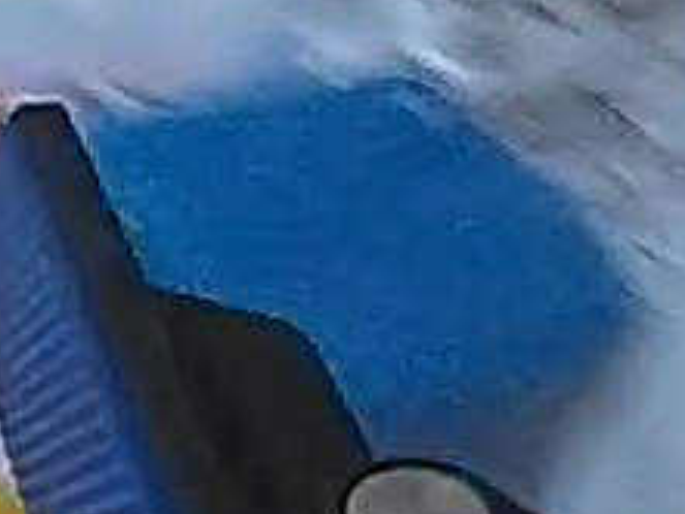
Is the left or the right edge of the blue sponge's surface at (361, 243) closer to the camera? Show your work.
Normal (right, down, forward): (0.57, -0.65, -0.50)
Result: the left edge
